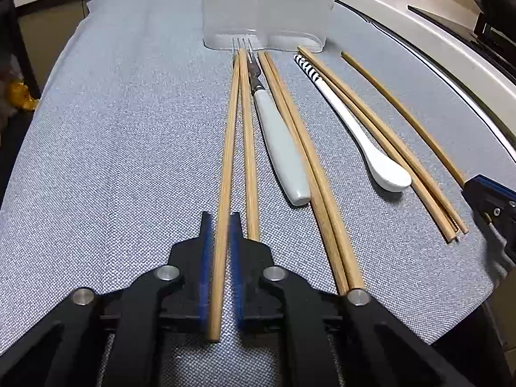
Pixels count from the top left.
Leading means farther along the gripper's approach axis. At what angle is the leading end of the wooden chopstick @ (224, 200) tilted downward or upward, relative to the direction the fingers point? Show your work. Ends: upper (236, 57); lower (211, 341)
Axis, lower to upper (right, down, forward): x=-0.01, y=-0.79, z=0.62
Fingers: x=-0.14, y=-0.41, z=0.90
Result: upward by 28 degrees
